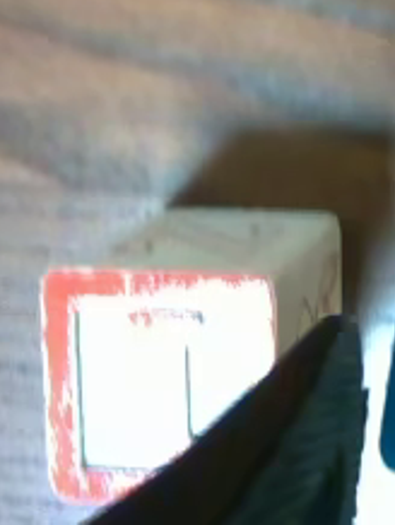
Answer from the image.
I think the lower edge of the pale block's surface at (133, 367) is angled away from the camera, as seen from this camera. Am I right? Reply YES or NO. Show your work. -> Normal (right, down, forward): x=-0.40, y=0.27, z=-0.88
Result: YES
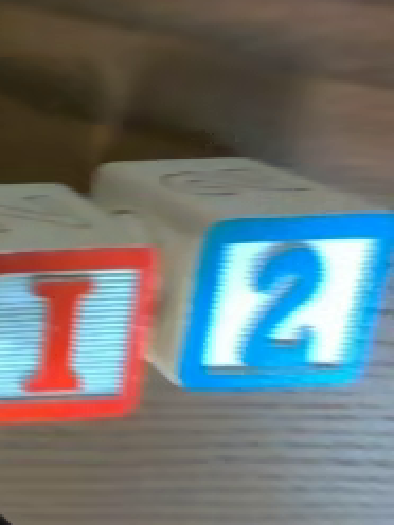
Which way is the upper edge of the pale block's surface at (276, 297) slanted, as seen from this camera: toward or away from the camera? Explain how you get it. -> Normal (right, down, forward): x=0.56, y=0.38, z=-0.74
Result: Toward the camera
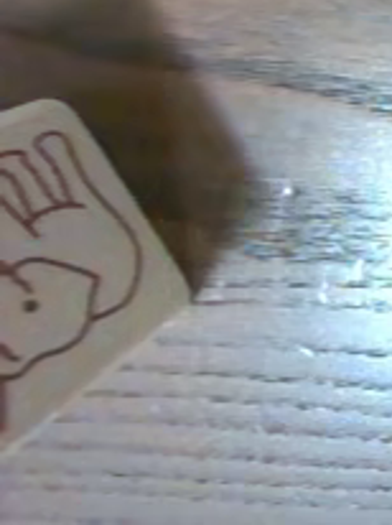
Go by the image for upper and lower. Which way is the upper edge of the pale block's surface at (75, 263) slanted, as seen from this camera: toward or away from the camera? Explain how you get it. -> Normal (right, down, forward): x=0.74, y=-0.28, z=-0.61
Result: Away from the camera
